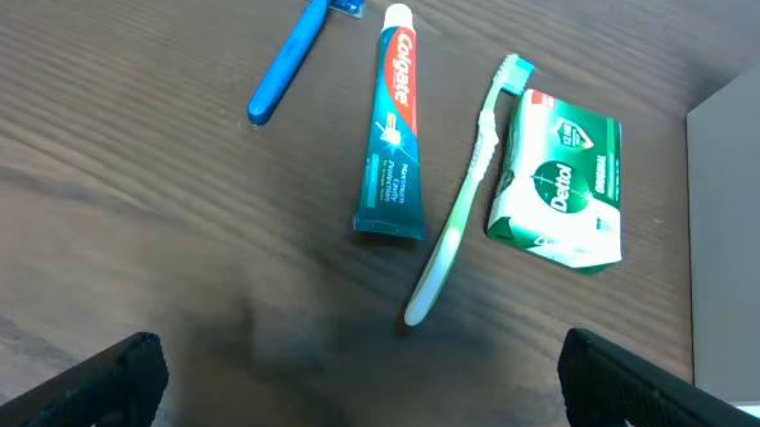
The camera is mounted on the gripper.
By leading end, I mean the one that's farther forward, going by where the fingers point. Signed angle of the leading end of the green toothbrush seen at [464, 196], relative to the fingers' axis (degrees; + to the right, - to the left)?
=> 26
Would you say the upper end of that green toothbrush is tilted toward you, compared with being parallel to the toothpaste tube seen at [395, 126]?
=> Nope
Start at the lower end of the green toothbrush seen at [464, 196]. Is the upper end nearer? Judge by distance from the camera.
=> Nope
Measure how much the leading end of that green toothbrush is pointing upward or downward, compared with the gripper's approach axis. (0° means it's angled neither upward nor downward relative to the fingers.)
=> Up by 32°
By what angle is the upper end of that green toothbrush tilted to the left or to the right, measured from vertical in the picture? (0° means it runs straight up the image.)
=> Right by 19°
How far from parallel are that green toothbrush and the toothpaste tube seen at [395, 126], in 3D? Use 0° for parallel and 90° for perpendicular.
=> 22°
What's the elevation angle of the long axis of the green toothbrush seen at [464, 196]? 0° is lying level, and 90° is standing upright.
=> 1°
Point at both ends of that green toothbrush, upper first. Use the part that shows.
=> [512, 53] and [419, 329]
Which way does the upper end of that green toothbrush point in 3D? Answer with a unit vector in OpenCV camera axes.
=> (0.36, -0.79, 0.50)
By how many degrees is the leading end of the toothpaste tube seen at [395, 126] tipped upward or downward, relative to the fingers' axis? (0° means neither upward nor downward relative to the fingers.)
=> Up by 42°
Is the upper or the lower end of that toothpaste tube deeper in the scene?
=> Upper
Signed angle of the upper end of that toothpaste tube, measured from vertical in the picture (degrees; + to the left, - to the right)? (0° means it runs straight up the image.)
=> -2
